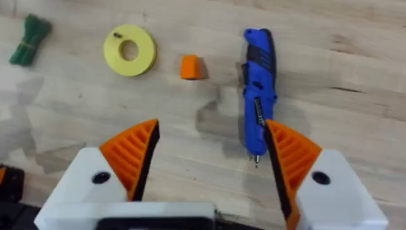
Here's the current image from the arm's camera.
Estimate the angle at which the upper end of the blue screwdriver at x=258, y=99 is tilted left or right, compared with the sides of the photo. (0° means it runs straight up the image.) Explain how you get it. Ends: upper x=262, y=28; lower x=254, y=167
Result: 3° right
